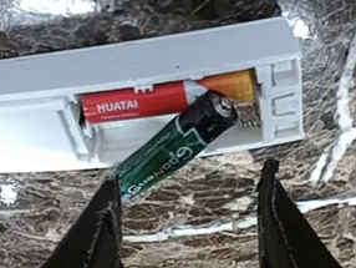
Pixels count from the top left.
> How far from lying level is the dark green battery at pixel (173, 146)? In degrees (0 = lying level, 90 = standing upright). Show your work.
Ends: right (229, 100); left (114, 190)
Axis, left to right (right, down, forward): x=0.68, y=-0.56, z=-0.48
Up: x=0.01, y=0.67, z=-0.74
Result: 1°.
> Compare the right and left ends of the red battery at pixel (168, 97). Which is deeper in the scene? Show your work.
Ends: left (83, 114); right (253, 77)
Axis, right to left (right, down, forward): x=-0.97, y=0.20, z=0.15
Result: The left end.
